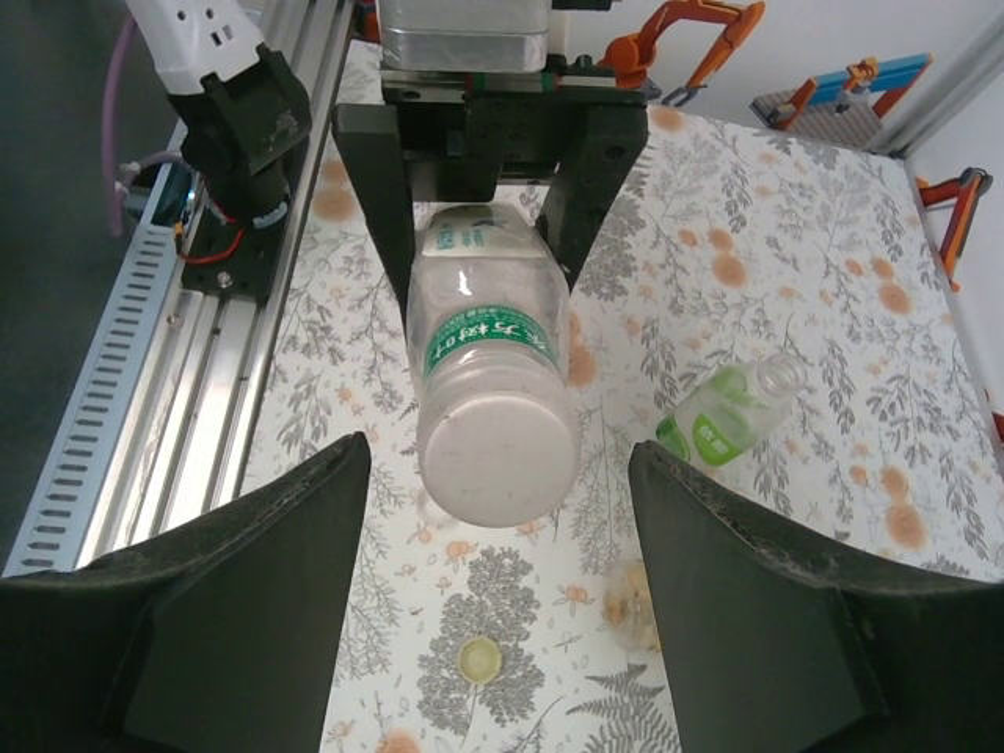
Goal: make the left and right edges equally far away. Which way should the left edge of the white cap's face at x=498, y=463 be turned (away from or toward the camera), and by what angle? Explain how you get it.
Normal (right, down, forward): (0.14, 0.40, -0.91)
Result: turn it 9 degrees away from the camera
